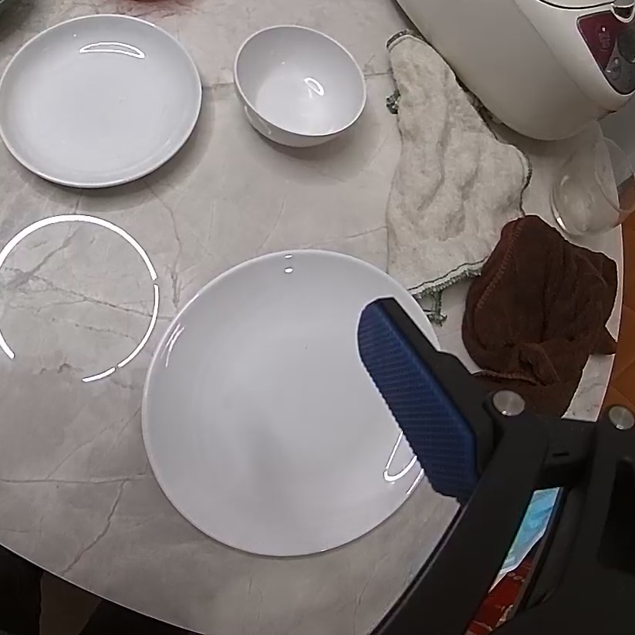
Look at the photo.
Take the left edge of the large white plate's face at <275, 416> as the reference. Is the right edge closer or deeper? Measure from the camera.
Deeper.

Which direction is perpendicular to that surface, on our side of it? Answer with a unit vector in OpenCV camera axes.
[0.31, -0.14, -0.94]

